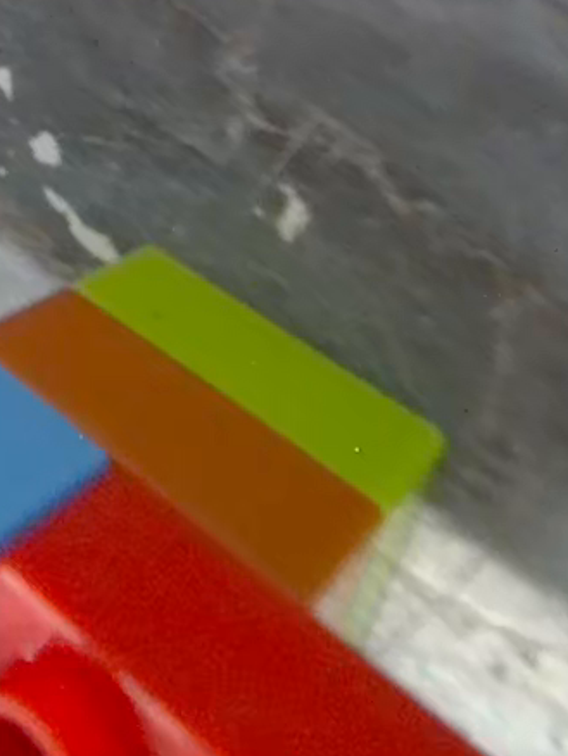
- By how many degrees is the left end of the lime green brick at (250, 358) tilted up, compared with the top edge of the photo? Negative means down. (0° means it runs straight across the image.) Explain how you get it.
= Ends: left (96, 253); right (430, 481)
Result: 34
